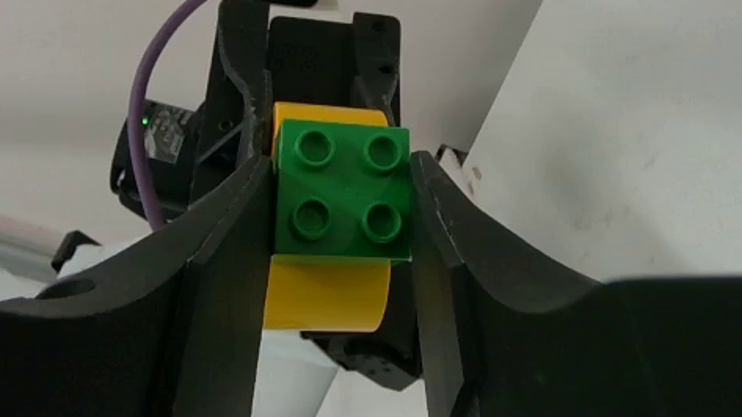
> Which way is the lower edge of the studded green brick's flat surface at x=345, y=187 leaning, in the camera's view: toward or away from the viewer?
Toward.
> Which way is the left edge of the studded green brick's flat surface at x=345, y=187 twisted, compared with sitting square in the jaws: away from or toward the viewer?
Toward.
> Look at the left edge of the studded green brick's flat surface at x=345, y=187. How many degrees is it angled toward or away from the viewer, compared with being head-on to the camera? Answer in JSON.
{"direction": "toward", "degrees": 7}
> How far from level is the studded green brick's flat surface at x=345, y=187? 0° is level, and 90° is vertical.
83 deg.
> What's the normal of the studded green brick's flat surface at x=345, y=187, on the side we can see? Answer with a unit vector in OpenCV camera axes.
x=0.16, y=-0.15, z=-0.97
